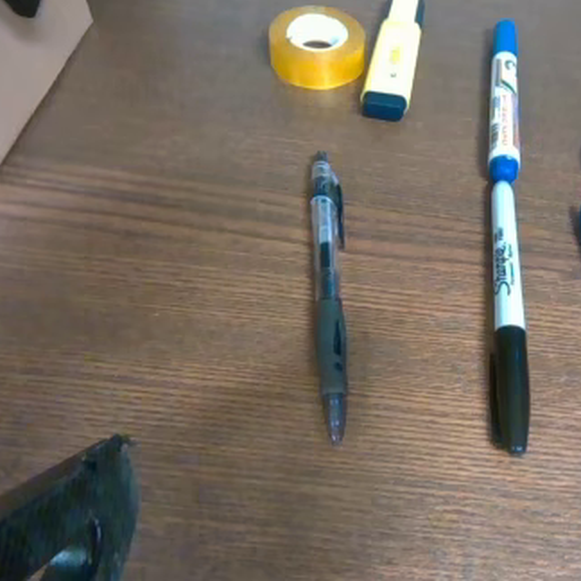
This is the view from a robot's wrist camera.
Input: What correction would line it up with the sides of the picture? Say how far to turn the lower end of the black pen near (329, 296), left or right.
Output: Turn it left by 2°
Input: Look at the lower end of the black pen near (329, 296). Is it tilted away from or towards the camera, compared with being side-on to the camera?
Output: Towards the camera
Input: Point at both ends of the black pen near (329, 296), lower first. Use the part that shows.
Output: (334, 444) and (324, 153)
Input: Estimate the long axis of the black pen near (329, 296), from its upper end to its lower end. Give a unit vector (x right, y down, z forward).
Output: [0.00, 0.83, -0.55]
